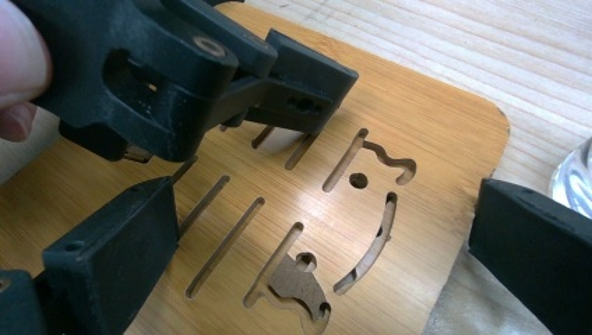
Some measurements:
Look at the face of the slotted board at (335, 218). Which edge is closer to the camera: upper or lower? the lower edge
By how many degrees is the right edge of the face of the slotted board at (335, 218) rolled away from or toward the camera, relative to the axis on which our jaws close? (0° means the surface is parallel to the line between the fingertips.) 4 degrees toward the camera
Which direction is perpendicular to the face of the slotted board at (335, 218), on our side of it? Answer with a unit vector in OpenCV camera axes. (-0.07, -0.42, -0.90)
